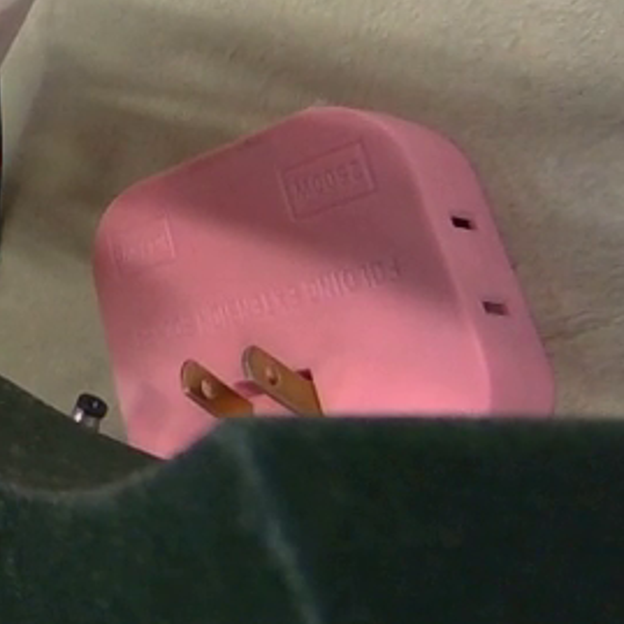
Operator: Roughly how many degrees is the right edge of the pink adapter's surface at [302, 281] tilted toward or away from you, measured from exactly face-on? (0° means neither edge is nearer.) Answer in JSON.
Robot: {"direction": "toward", "degrees": 34}
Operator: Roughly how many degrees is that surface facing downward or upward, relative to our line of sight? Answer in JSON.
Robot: {"direction": "up", "degrees": 6}
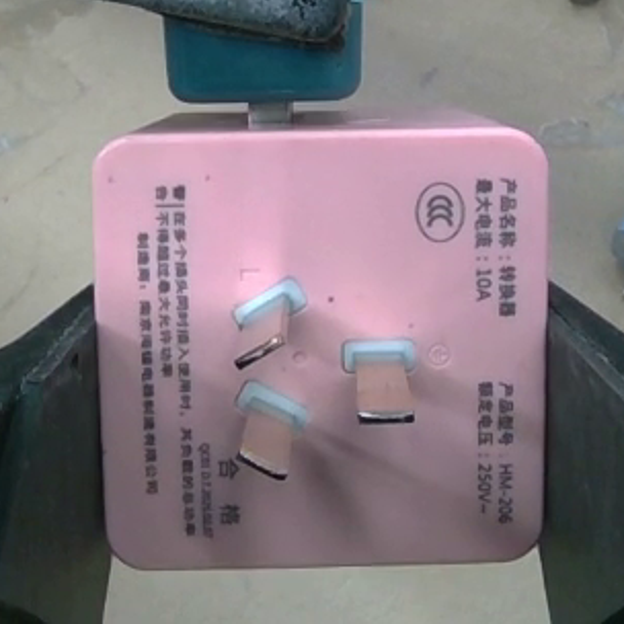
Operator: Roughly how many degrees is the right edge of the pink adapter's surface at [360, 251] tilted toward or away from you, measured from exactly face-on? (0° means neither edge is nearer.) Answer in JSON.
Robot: {"direction": "away", "degrees": 3}
